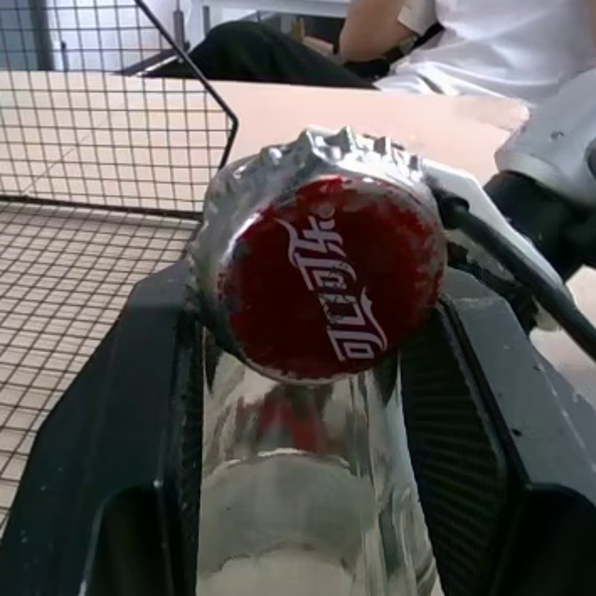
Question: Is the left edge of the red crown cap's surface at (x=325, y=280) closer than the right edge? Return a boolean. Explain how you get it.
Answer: Normal (right, down, forward): x=0.13, y=0.39, z=-0.91
Result: true

